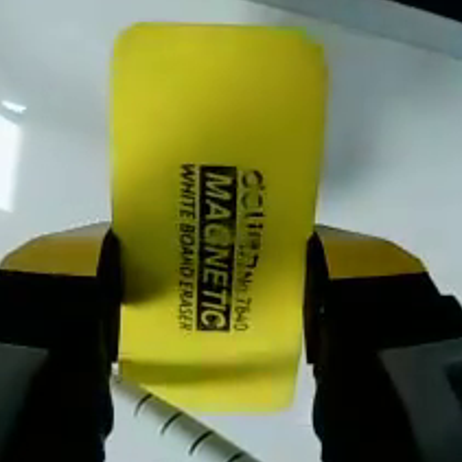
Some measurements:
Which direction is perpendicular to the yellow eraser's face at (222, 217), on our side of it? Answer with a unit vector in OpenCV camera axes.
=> x=0.02, y=0.38, z=-0.93
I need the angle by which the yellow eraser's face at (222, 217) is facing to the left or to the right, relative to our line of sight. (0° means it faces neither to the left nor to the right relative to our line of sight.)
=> 0 deg
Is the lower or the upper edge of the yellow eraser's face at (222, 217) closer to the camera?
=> Upper
